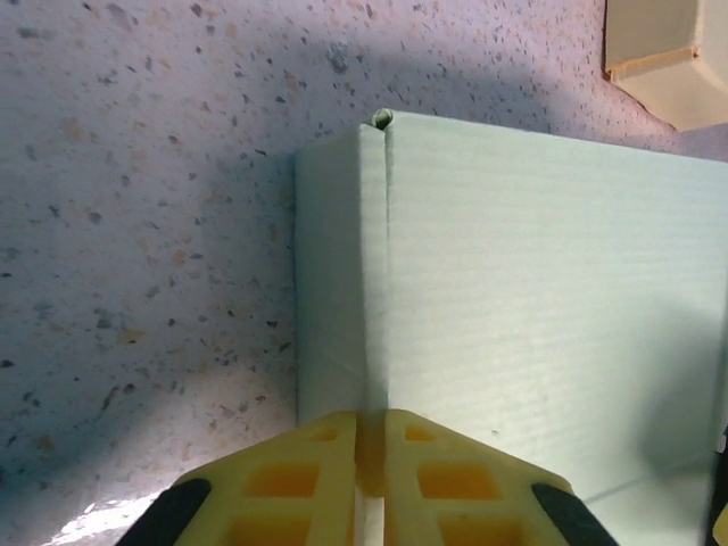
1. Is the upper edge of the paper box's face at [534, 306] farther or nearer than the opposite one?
Nearer
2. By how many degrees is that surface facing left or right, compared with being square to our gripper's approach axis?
Right by 30 degrees
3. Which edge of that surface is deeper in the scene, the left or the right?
The right edge
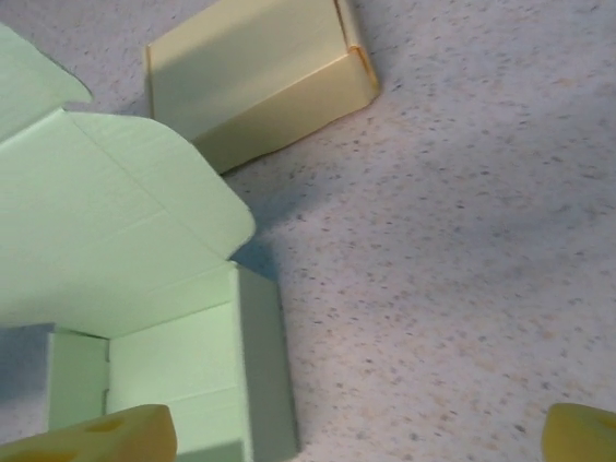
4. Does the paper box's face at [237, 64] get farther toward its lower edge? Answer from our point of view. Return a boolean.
False
